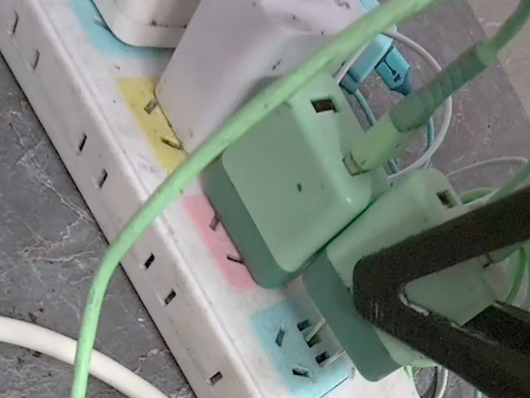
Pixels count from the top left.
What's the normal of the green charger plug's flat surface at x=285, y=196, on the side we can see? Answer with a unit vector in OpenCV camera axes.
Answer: x=-0.54, y=0.11, z=-0.83
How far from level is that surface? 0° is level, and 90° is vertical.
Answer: 85 degrees
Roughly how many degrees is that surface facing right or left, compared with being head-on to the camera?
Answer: 31 degrees left
